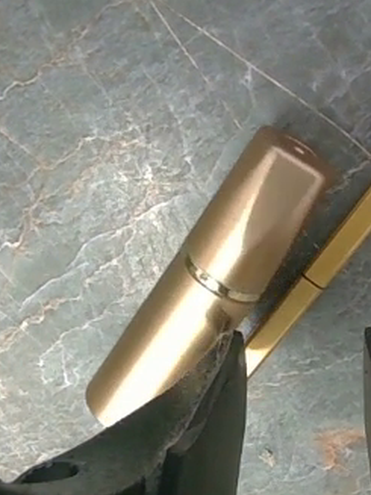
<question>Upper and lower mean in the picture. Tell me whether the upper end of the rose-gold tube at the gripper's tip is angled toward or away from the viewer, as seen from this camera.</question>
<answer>Toward.</answer>
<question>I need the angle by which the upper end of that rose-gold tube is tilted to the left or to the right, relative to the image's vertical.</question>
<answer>Right by 36°.</answer>
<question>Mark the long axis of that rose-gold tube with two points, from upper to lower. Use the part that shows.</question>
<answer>(307, 147) and (104, 424)</answer>
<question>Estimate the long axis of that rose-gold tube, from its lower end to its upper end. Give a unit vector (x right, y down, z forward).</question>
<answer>[0.53, -0.76, -0.37]</answer>
